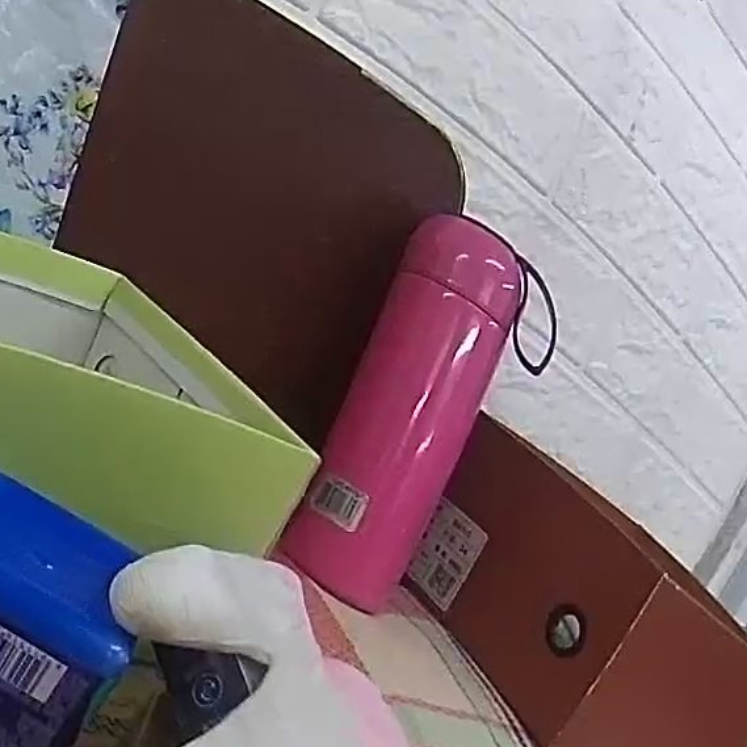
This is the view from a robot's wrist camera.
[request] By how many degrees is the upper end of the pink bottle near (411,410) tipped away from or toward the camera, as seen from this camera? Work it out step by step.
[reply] Ends: upper (465,218); lower (340,598)
Axis, lower to upper (right, down, forward): x=0.37, y=-0.92, z=0.13
Result: 7 deg away
